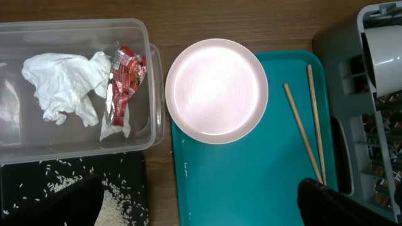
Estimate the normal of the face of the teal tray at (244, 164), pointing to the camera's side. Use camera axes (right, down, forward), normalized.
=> [0.07, -0.04, -1.00]
